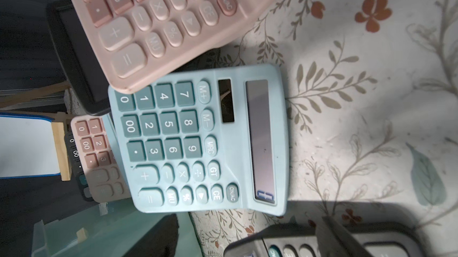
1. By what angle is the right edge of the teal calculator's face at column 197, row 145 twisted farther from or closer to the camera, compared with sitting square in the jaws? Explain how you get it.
Normal (right, down, forward): x=-0.15, y=0.25, z=-0.96
Line between the fingertips: x=0.99, y=0.01, z=-0.12
Result: 2 deg closer to the camera
